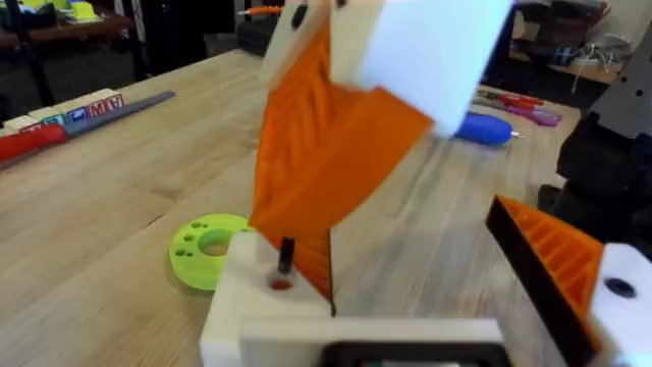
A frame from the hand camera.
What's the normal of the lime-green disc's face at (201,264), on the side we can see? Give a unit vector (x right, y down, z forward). x=0.09, y=-0.81, z=-0.58
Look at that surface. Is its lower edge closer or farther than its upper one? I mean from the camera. Closer.
